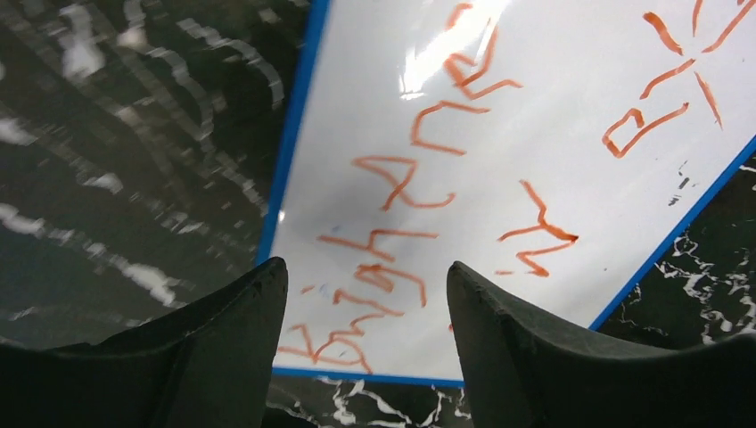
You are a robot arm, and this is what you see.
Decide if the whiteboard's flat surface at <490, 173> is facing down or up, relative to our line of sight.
Down.

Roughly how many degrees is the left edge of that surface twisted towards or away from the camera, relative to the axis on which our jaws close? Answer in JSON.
{"direction": "towards", "degrees": 7}

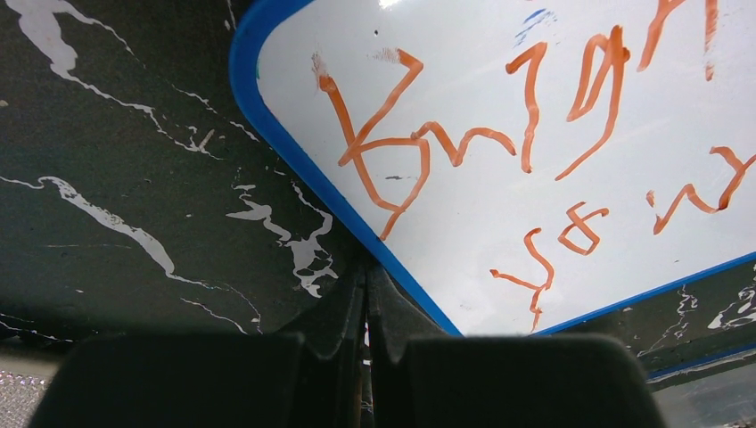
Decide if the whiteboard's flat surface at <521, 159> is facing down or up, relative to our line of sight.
Down.

